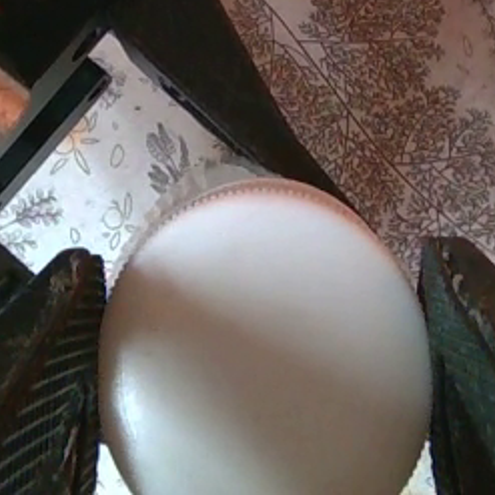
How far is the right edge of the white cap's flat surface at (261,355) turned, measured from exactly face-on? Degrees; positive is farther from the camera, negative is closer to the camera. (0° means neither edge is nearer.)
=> 1
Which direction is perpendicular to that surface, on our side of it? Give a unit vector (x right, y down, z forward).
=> x=-0.01, y=0.01, z=-1.00
